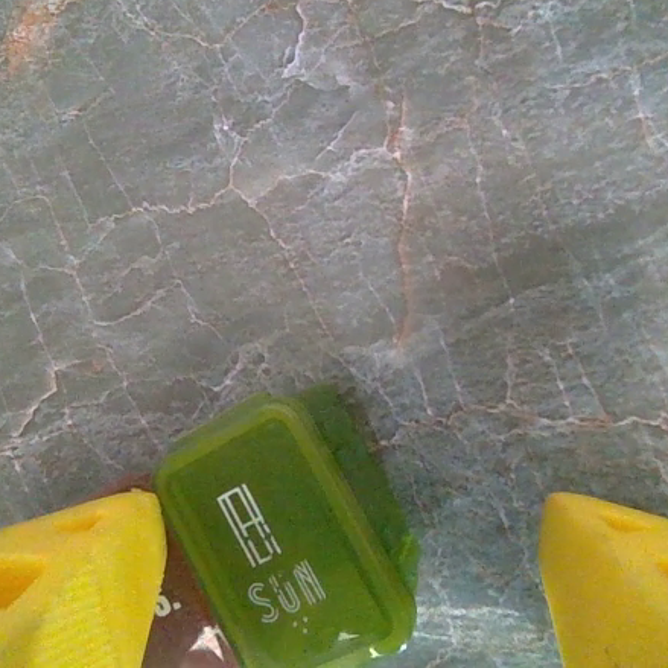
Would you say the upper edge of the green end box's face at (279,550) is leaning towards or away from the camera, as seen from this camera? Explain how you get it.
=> Normal (right, down, forward): [-0.19, 0.07, -0.98]
Result: towards
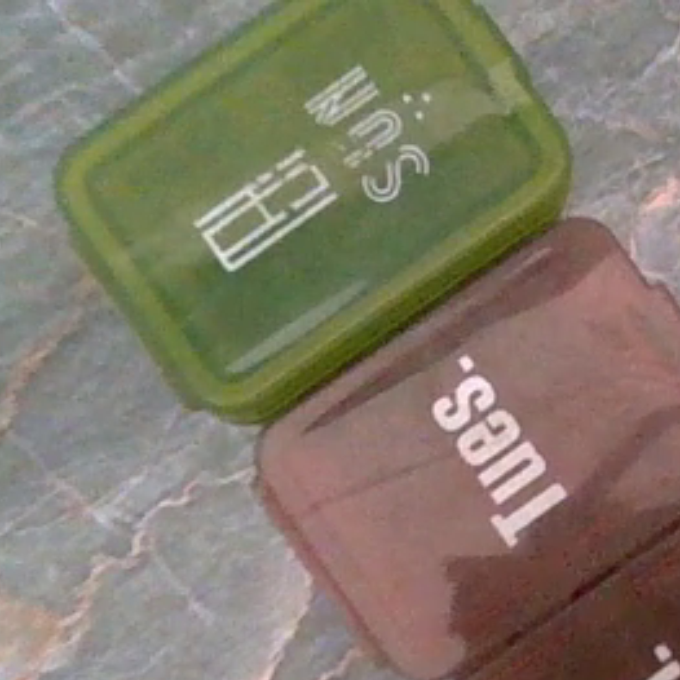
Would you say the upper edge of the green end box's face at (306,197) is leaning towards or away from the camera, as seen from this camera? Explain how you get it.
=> Normal (right, down, forward): [-0.25, -0.24, -0.94]
Result: away
